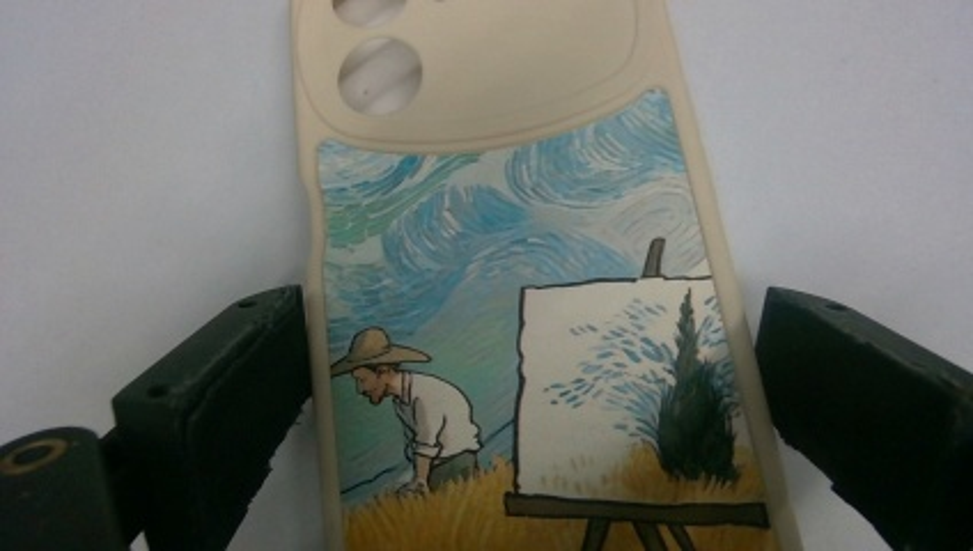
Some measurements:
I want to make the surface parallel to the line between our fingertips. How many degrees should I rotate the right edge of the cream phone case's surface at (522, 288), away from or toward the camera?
turn it away from the camera by 4 degrees

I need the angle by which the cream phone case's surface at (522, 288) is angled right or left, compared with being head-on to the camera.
0 degrees

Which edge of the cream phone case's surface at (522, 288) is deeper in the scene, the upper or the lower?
upper

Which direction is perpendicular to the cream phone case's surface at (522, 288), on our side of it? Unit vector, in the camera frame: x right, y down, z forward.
[-0.07, -0.24, -0.97]

